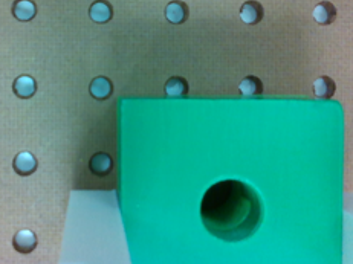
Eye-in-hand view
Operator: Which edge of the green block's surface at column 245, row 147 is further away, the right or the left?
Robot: right
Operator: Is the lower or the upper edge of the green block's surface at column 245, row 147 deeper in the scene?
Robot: lower
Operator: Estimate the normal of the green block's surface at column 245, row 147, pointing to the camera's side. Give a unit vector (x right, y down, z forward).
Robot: [0.18, 0.13, -0.97]
